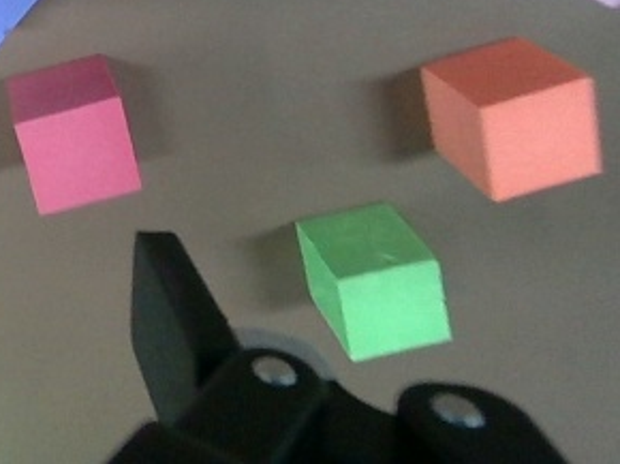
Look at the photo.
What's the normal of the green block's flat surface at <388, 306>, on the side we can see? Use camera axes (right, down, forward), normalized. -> [0.36, 0.51, -0.78]
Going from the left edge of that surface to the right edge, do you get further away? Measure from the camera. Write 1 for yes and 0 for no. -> 1
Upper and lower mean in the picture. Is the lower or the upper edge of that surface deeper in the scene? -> Lower
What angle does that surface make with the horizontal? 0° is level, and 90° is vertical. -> 2°
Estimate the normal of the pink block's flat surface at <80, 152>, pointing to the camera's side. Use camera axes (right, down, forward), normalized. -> [0.35, 0.50, -0.79]
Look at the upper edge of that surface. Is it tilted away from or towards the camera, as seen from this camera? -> Towards
